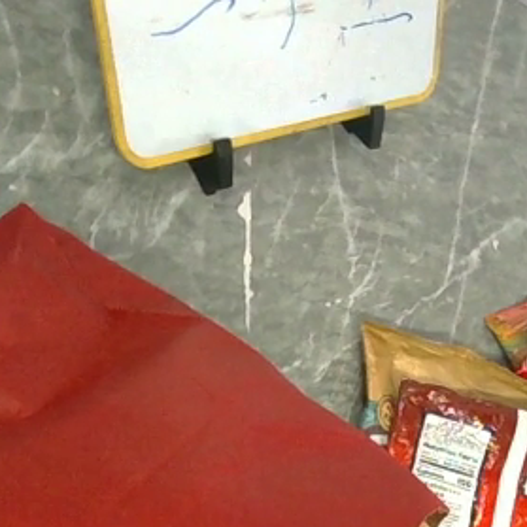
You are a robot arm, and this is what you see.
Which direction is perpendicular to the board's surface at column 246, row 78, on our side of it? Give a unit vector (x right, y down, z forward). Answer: x=0.65, y=0.27, z=-0.71
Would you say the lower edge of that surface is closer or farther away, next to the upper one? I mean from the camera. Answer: Farther away
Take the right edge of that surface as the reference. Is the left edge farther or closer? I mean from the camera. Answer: Closer
